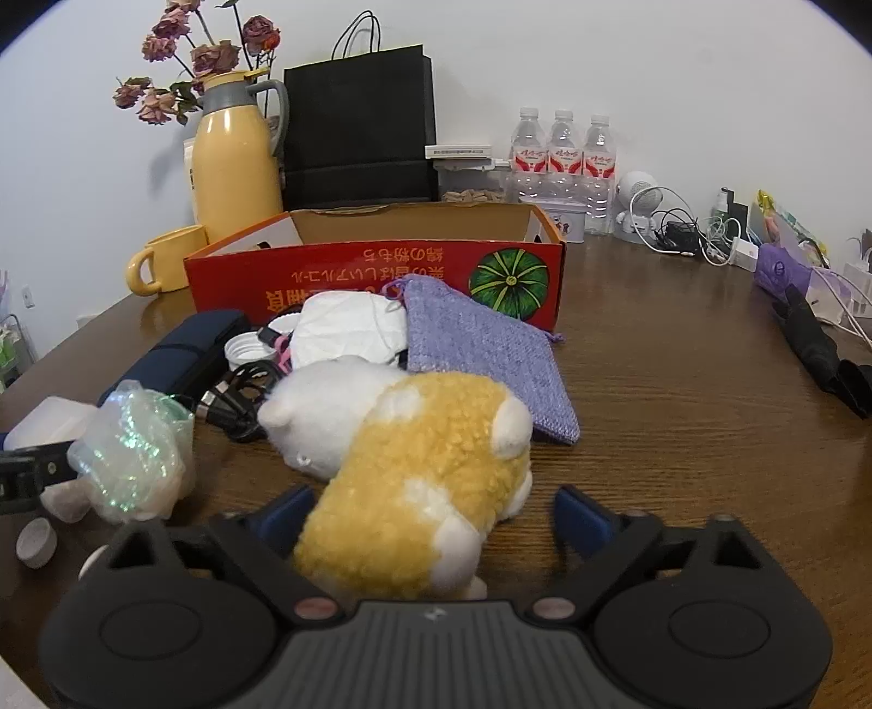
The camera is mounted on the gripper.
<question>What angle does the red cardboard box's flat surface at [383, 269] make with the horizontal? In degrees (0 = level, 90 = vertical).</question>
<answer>87°</answer>
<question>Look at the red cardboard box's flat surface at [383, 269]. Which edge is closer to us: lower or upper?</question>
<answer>upper</answer>
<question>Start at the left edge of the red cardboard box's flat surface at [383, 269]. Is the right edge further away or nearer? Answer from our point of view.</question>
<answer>nearer</answer>
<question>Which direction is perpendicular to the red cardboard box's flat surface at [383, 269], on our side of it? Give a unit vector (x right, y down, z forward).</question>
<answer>(-0.12, 0.52, -0.85)</answer>
